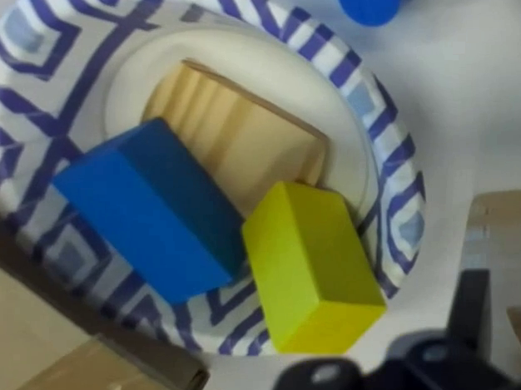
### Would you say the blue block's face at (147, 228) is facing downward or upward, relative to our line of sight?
Down

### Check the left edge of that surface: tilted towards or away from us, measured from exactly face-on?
Away

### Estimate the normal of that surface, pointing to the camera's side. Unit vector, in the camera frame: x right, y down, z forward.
x=-0.29, y=0.45, z=-0.85

